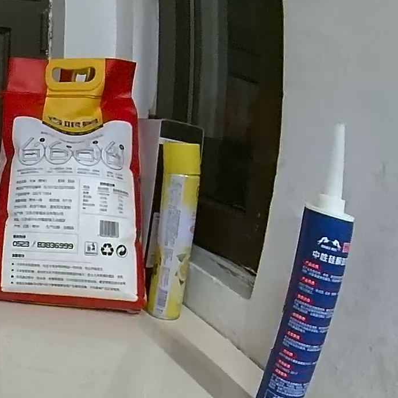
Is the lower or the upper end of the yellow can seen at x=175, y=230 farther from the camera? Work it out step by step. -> Ends: lower x=163, y=319; upper x=182, y=142
Axis, upper to lower (right, down, forward): (-0.13, 0.99, 0.07)
Result: The lower end.
